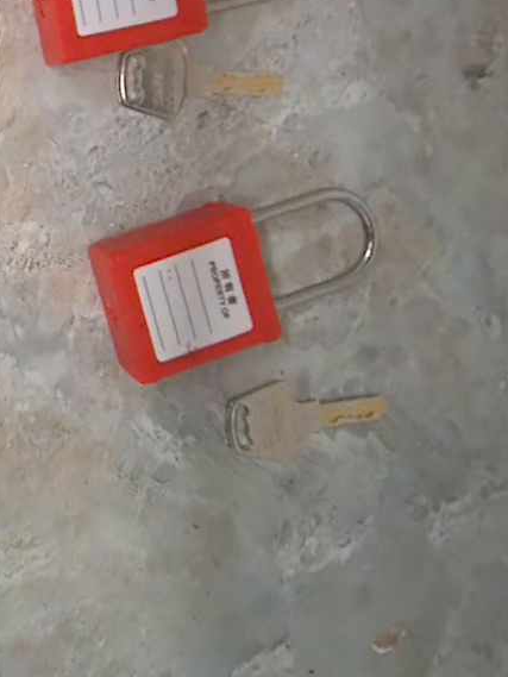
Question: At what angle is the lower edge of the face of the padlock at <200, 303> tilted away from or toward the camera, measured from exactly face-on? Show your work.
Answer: Normal (right, down, forward): [0.45, 0.25, -0.86]
Result: Away by 14°

